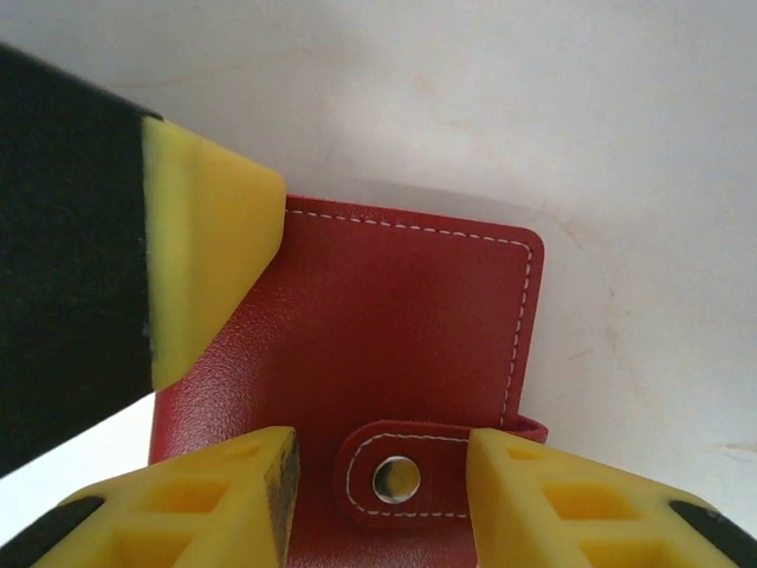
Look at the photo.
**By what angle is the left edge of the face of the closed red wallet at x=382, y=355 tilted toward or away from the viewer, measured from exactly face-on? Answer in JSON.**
{"direction": "toward", "degrees": 3}

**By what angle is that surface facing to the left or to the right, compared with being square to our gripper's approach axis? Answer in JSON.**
{"direction": "right", "degrees": 3}

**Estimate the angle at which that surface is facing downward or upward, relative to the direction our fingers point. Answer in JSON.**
{"direction": "up", "degrees": 24}

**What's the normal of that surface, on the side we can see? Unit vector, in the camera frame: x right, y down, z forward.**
x=0.04, y=0.04, z=-1.00

